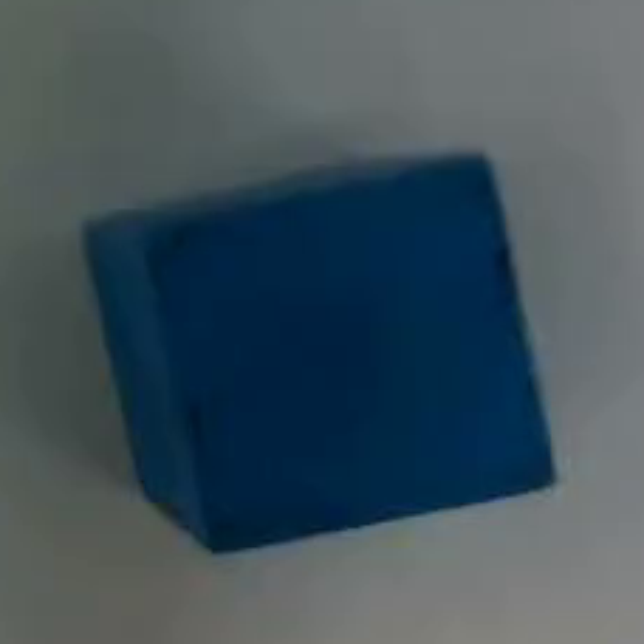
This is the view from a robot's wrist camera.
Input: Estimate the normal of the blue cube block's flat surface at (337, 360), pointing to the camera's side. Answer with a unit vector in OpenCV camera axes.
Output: (0.27, 0.04, -0.96)
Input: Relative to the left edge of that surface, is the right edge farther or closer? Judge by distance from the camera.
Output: Farther.
